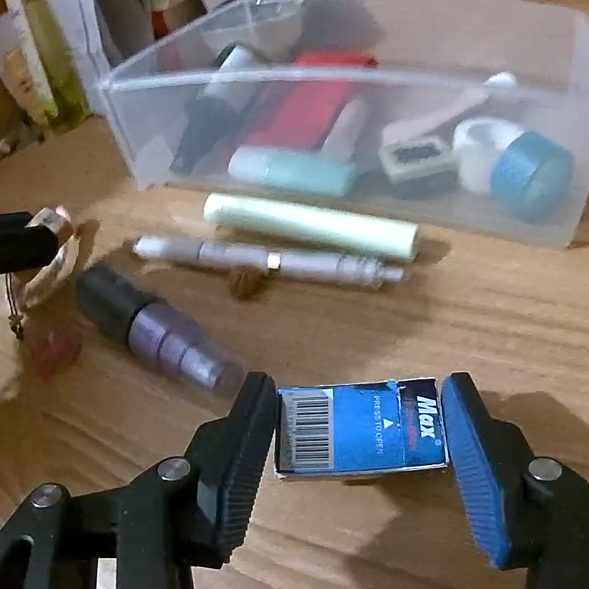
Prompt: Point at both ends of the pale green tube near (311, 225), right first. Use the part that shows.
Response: (417, 248) and (204, 205)

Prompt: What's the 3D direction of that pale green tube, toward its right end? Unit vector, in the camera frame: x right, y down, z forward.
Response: [0.87, 0.24, -0.44]

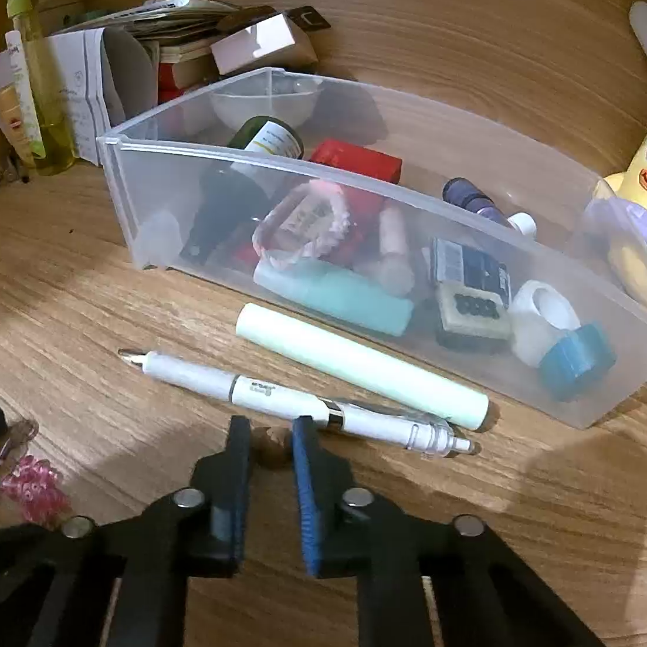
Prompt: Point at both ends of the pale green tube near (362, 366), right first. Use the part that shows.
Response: (485, 415) and (238, 317)

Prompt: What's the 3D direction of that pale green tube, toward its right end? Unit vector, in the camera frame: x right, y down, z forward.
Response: [0.92, 0.34, -0.19]

